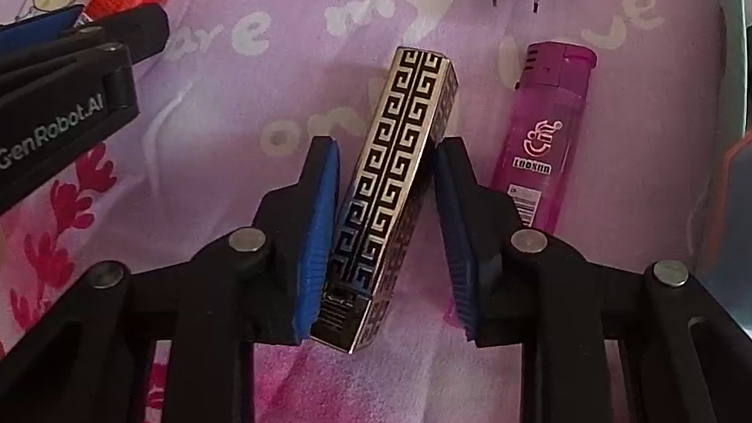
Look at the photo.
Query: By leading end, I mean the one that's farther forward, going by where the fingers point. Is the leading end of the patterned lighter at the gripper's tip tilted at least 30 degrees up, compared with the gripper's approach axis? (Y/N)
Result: Y
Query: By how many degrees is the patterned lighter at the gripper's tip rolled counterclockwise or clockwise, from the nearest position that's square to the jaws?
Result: Clockwise by 20 degrees.
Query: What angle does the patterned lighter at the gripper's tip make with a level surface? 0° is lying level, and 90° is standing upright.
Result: 2 degrees.
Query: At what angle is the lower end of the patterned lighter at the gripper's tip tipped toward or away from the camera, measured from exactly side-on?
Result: Toward by 1 degree.
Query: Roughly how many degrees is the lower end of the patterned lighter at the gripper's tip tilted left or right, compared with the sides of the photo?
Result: Left by 16 degrees.
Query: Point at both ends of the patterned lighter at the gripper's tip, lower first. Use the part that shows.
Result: (338, 349) and (426, 50)
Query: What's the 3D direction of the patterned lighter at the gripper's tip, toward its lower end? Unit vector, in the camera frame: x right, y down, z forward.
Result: (-0.28, 0.96, 0.01)
